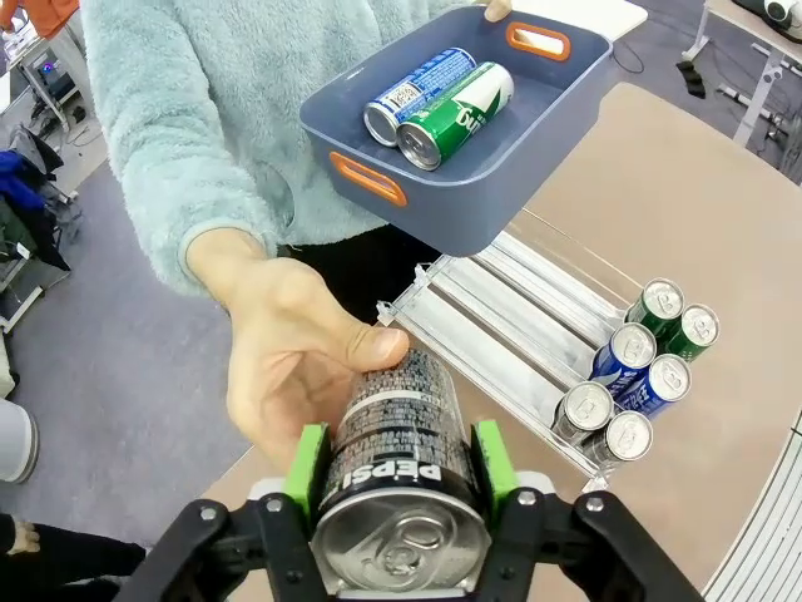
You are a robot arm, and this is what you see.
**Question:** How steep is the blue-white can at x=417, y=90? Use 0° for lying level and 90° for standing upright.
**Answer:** 0 deg

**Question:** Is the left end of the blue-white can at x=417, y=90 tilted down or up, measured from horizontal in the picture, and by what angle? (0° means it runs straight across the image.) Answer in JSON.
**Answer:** {"direction": "down", "degrees": 37}

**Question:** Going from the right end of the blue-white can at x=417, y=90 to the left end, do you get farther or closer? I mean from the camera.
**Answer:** closer

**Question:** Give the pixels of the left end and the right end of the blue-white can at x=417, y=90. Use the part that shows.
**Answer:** x=366, y=129 and x=468, y=52

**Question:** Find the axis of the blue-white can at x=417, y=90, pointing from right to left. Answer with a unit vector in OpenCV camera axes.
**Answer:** x=-0.66, y=0.70, z=-0.26

